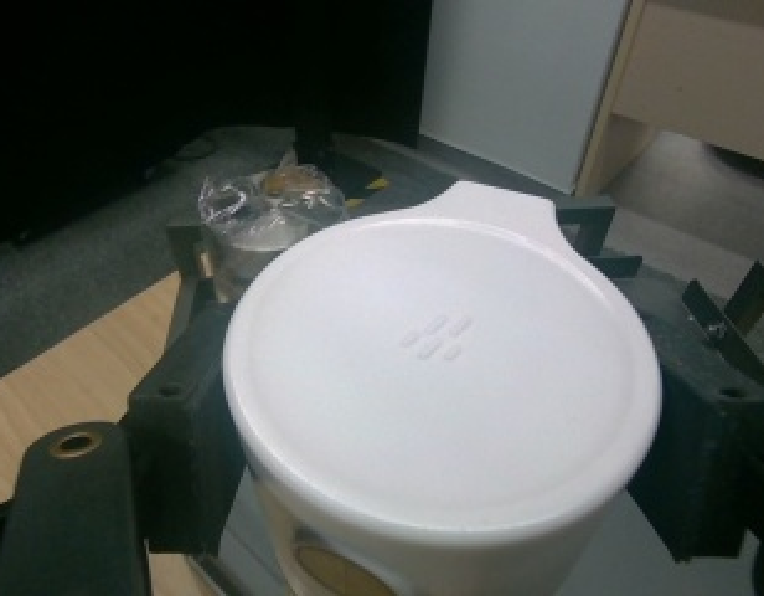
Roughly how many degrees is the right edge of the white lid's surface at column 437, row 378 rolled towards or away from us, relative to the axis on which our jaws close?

0 deg

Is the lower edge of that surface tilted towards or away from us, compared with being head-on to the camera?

Towards

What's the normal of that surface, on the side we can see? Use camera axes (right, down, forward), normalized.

(0.02, -0.69, -0.73)

